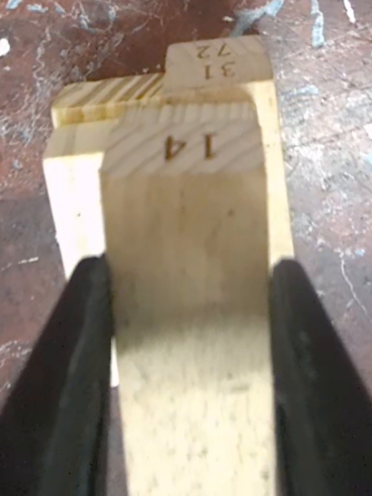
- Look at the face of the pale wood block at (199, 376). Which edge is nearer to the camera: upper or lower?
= upper
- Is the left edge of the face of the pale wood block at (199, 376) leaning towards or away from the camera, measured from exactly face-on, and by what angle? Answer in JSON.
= {"direction": "none", "degrees": 0}
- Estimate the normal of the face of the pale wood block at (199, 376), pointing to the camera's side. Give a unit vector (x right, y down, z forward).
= [-0.02, 0.75, -0.66]
